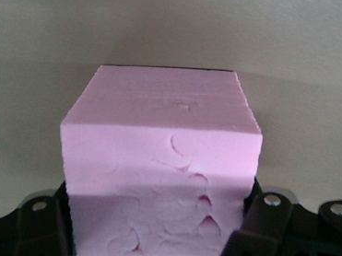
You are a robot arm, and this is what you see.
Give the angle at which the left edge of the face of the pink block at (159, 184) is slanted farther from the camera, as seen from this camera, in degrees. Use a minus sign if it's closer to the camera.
3
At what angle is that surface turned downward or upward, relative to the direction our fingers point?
7 degrees downward
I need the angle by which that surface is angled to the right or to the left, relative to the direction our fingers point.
1 degree to the right
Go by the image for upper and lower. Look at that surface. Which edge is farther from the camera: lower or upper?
The lower edge
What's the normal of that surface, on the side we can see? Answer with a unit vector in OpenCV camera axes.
x=-0.02, y=0.47, z=-0.88
